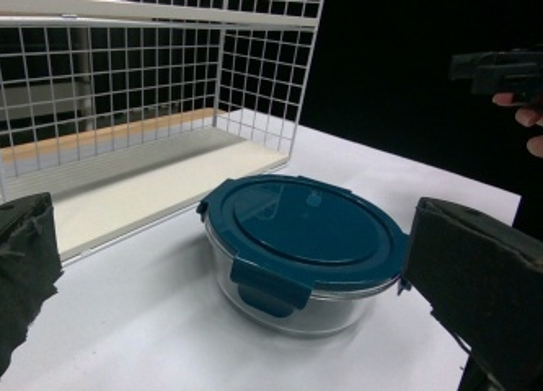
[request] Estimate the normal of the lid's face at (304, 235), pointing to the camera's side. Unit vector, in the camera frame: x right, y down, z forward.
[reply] x=0.19, y=-0.86, z=-0.47
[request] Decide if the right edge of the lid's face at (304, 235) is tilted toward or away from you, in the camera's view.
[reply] Away from me
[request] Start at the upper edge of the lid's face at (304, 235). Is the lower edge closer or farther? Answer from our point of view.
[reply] Closer
